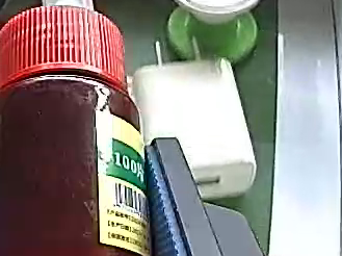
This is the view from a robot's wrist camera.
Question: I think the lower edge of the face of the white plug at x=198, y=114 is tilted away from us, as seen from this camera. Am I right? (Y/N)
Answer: N

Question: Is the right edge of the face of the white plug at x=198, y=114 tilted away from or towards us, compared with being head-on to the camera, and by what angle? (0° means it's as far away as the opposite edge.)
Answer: away from us by 3 deg

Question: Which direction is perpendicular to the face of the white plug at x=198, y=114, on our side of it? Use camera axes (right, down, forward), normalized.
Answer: (0.01, -0.56, -0.83)

